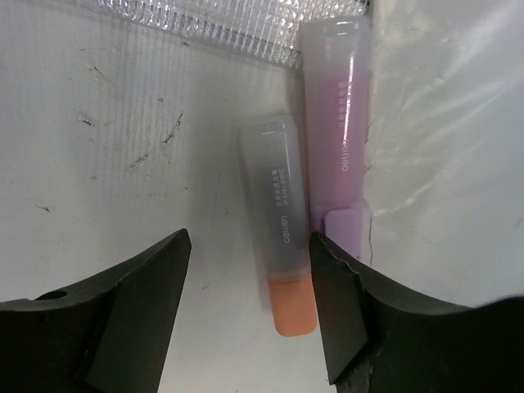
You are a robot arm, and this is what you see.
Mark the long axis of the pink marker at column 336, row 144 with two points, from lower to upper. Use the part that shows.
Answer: column 336, row 256 and column 335, row 18
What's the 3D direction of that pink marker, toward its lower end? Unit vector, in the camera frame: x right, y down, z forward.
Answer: x=0.09, y=0.93, z=0.37
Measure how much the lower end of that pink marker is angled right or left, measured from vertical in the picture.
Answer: 0°.
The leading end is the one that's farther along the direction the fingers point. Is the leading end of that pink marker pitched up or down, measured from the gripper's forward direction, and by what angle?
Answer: Up by 62°.
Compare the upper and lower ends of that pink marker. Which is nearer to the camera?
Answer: Upper.
